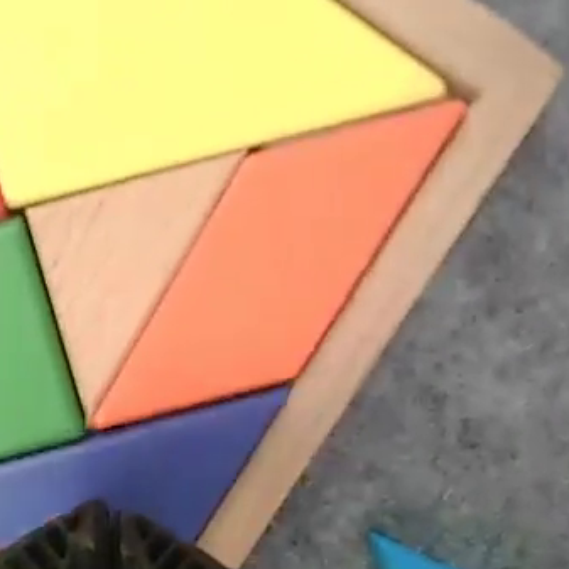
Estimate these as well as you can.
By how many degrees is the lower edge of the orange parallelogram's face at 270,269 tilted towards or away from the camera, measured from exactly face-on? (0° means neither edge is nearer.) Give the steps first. Normal (right, down, forward): x=0.24, y=0.08, z=-0.97
Result: 4 deg away.
